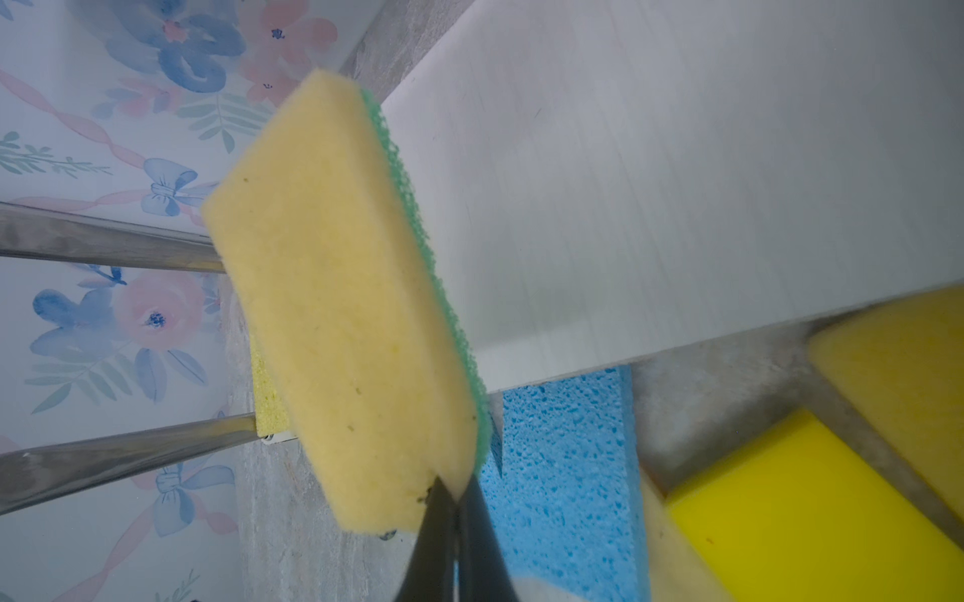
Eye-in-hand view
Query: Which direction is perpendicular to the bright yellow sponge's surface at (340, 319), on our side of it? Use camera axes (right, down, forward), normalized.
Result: [-0.41, 0.19, -0.89]
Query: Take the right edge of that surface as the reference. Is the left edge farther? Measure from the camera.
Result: Yes
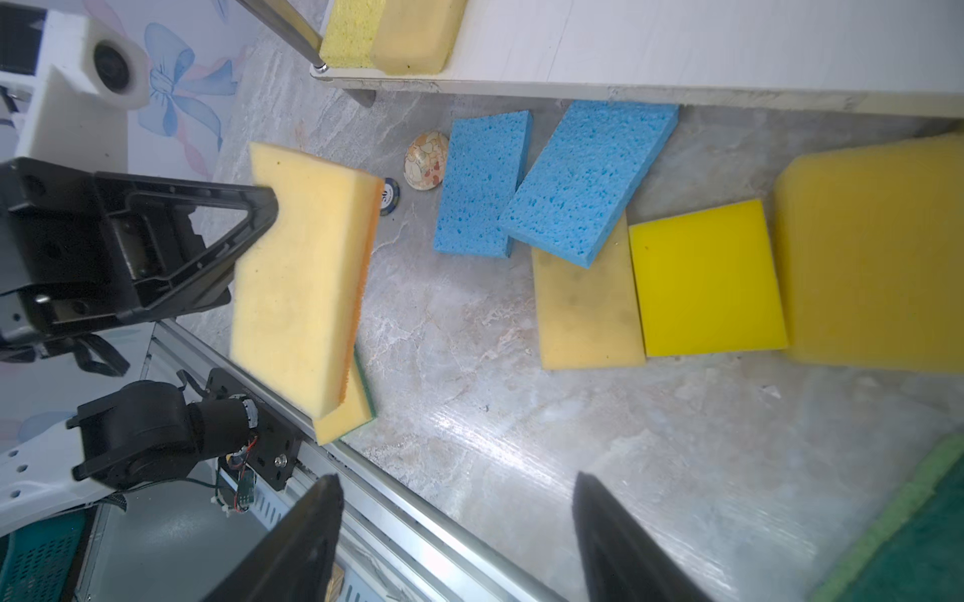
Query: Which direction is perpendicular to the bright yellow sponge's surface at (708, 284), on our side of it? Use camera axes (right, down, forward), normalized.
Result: [-0.41, -0.12, -0.91]
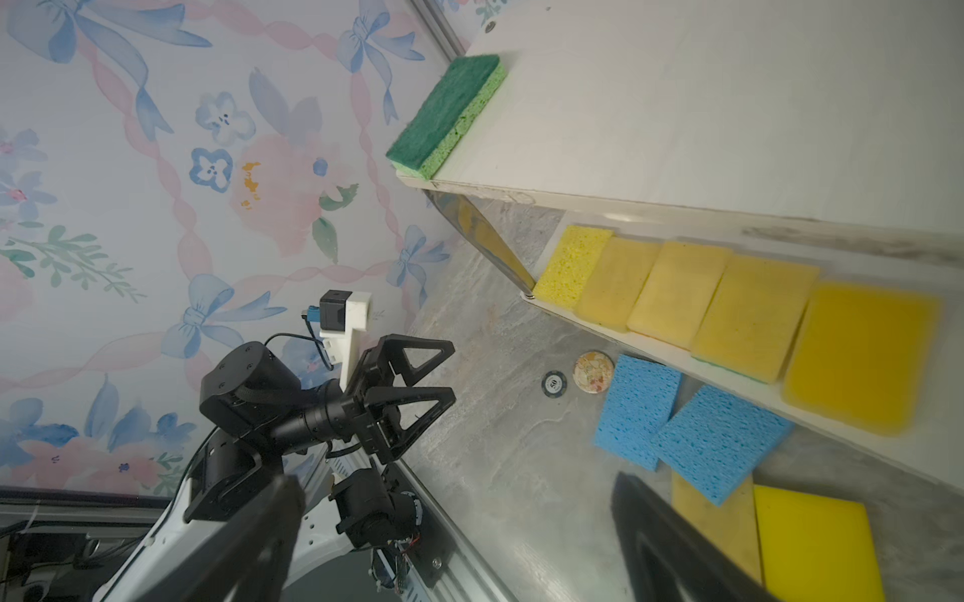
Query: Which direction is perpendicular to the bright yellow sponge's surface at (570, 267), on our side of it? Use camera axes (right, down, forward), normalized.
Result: [-0.55, -0.43, -0.72]
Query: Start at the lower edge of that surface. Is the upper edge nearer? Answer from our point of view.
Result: No
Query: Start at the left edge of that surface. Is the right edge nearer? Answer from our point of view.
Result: Yes
